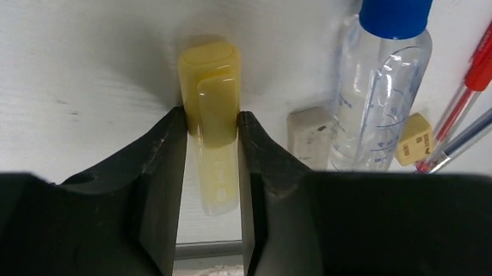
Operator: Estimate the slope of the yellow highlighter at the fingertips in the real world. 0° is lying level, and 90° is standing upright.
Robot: 6 degrees
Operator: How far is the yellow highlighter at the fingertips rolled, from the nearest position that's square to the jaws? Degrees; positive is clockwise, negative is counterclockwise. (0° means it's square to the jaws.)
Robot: -3
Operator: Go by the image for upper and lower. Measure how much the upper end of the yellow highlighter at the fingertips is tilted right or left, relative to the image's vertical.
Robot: 5 degrees left
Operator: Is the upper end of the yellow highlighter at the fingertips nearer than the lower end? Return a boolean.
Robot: true
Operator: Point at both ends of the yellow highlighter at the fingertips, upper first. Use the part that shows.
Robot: x=206, y=43 and x=220, y=214
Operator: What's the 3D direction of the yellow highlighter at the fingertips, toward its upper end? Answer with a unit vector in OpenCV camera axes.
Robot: (0.00, -0.68, -0.73)
